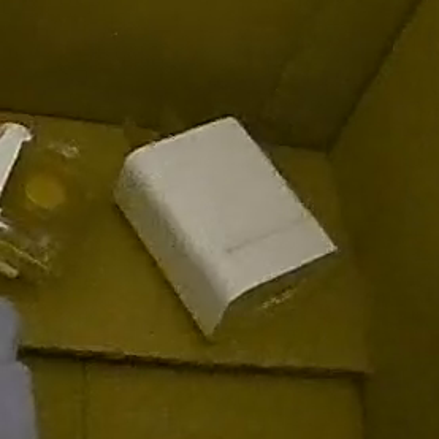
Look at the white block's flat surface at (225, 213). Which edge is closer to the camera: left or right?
left
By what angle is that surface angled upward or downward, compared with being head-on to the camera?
37° up
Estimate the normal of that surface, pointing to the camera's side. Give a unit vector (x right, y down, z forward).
x=0.28, y=-0.57, z=-0.77
